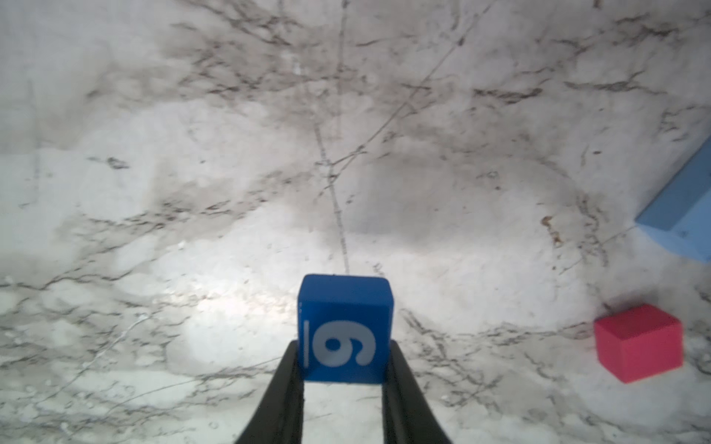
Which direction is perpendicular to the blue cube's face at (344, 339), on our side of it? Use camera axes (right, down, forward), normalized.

[0.04, 0.28, -0.96]

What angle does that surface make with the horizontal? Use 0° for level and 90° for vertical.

1 deg

